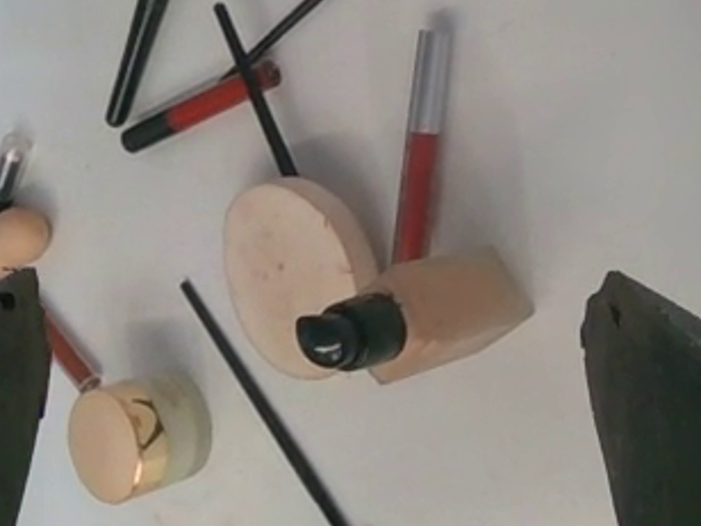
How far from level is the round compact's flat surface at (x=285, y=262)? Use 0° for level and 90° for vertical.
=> 11 degrees
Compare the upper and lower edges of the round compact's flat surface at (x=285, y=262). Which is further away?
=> lower
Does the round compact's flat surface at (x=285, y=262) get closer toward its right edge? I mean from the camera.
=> yes
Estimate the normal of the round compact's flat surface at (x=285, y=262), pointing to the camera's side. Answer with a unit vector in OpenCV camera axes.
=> x=-0.69, y=0.27, z=-0.67
